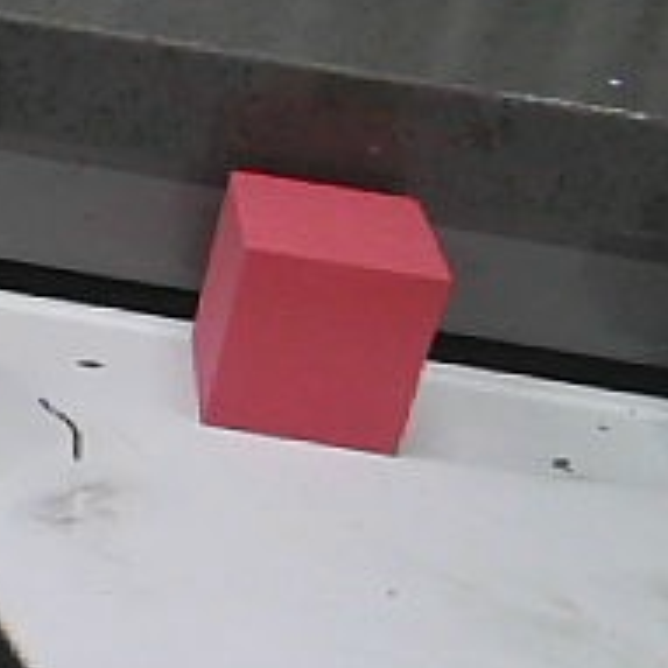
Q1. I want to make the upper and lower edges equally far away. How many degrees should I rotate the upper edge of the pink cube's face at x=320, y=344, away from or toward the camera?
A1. Turn it 29 deg away from the camera

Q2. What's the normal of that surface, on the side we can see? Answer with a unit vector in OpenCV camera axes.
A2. x=0.09, y=0.47, z=-0.88

